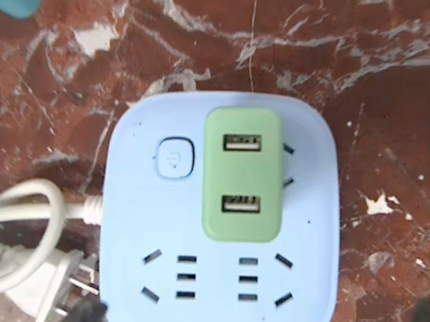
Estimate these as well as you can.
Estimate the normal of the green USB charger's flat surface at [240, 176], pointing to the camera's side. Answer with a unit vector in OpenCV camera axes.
(-0.12, 0.07, -0.99)
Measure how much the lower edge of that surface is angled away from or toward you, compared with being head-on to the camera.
Away from me by 5°.
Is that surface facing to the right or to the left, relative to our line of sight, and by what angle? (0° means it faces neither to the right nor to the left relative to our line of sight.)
To the left by 4°.
